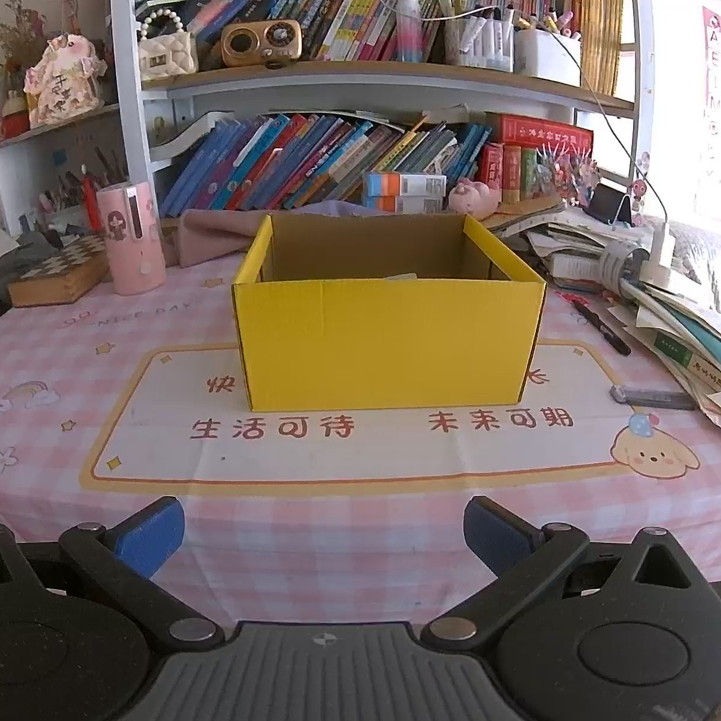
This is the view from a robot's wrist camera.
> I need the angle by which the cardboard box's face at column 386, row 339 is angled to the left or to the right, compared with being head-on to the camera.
to the right by 8°
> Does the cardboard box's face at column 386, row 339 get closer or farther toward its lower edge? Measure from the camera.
farther
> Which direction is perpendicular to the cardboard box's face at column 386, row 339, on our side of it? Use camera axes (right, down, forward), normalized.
(0.07, 0.55, -0.83)
